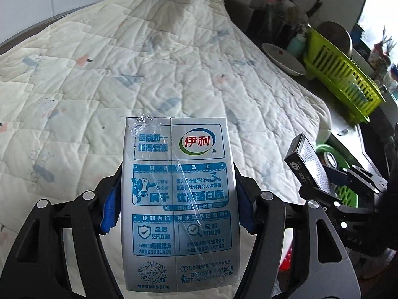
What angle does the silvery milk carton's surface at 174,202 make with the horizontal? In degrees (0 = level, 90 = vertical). 13 deg
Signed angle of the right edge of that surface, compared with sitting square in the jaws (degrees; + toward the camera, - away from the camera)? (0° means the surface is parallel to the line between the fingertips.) -2
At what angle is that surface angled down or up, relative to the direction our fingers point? 44 deg up
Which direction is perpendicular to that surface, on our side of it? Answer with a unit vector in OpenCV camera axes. x=0.17, y=-0.30, z=-0.94
